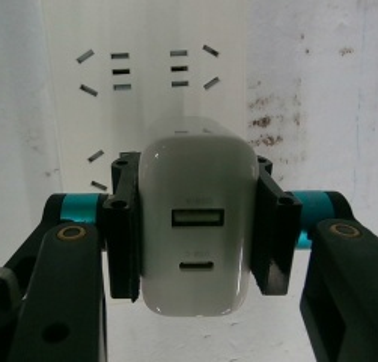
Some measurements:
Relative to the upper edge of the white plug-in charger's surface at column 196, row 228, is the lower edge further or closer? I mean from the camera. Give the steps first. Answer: Normal (right, down, forward): (0.12, 0.24, -0.96)
Result: further
